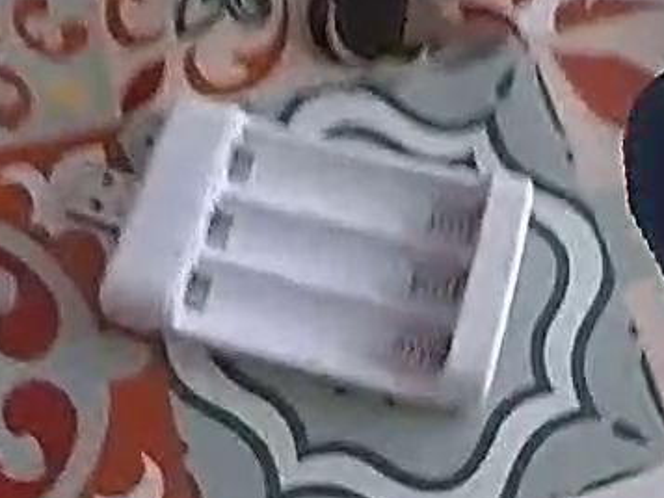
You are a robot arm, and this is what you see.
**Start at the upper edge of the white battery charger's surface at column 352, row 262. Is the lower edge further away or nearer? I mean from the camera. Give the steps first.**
Normal (right, down, forward): (-0.01, -0.30, -0.95)
Result: nearer

